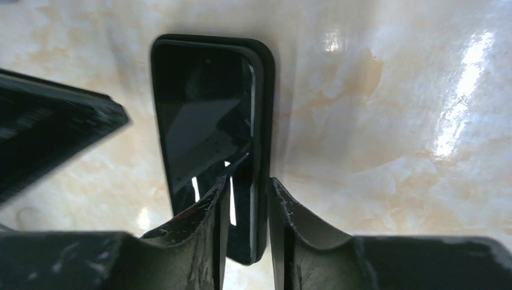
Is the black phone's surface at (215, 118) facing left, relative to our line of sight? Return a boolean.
true

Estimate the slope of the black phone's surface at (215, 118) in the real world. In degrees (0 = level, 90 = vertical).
2°

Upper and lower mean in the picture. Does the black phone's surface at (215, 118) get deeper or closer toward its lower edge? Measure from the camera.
deeper

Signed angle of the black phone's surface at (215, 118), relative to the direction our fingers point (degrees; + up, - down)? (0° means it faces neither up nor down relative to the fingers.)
23

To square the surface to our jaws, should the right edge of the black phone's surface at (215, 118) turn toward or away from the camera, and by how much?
turn it away from the camera by 26°

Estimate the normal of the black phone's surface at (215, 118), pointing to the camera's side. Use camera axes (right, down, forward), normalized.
[-0.44, 0.40, -0.81]

